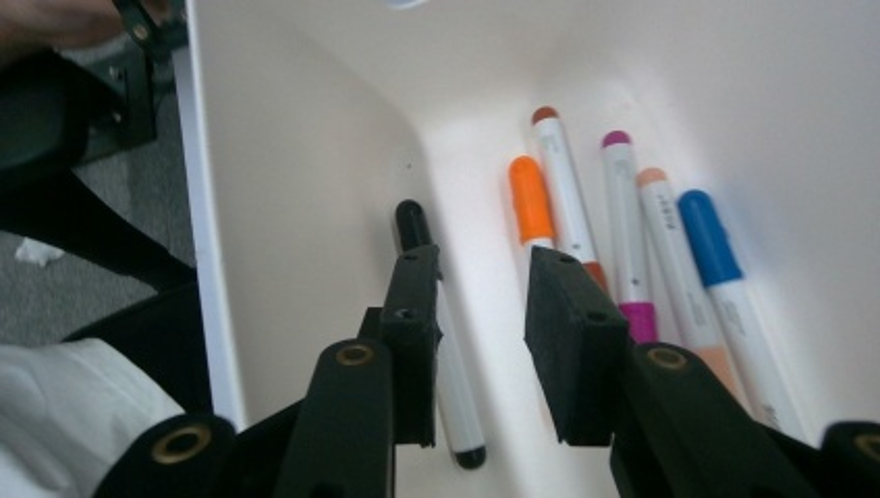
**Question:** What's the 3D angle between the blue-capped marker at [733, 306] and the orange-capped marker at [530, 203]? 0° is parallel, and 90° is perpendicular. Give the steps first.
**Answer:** Ends: upper [689, 191]; lower [785, 440]
Axis, lower to upper (right, down, forward): [-0.21, -0.94, 0.25]
Other ends: upper [520, 156]; lower [540, 250]
Other axis, lower to upper: [-0.13, -0.95, 0.30]
Result: 5 deg

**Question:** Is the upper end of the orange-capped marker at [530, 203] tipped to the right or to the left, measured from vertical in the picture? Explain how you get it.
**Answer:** Ends: upper [520, 156]; lower [540, 250]
Result: to the left

